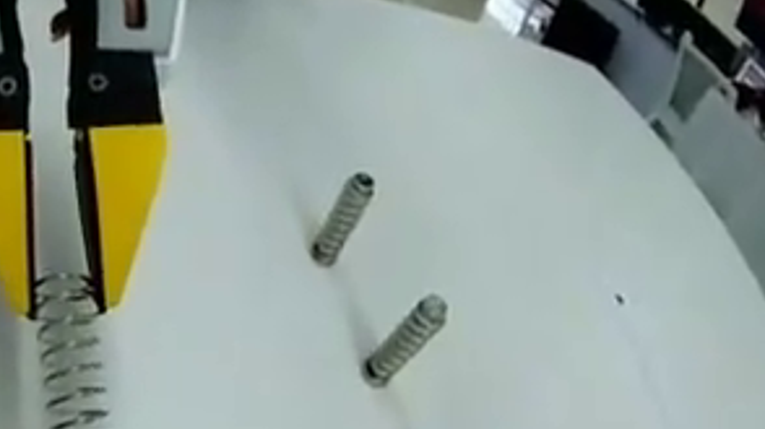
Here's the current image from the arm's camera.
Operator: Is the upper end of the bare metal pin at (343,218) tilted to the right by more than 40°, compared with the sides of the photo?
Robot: no
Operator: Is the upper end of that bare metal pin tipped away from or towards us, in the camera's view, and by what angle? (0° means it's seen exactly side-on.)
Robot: towards us by 39°
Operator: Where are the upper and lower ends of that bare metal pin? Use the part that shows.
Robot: (368,174) and (318,261)
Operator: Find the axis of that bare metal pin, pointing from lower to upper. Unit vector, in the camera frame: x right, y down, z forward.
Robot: x=0.44, y=-0.68, z=-0.59
